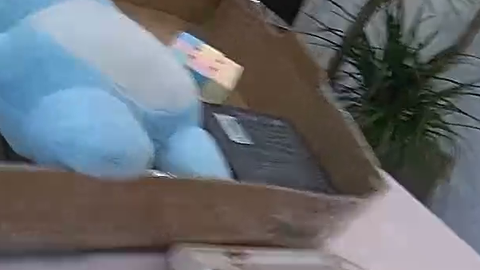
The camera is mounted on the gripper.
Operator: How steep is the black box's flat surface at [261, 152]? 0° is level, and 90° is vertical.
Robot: 17 deg
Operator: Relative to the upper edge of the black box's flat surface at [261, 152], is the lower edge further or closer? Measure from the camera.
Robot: closer
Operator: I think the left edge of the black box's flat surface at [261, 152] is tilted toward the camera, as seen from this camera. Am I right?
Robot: yes
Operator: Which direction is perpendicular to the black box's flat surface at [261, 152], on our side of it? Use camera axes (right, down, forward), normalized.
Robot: [0.55, -0.69, -0.47]
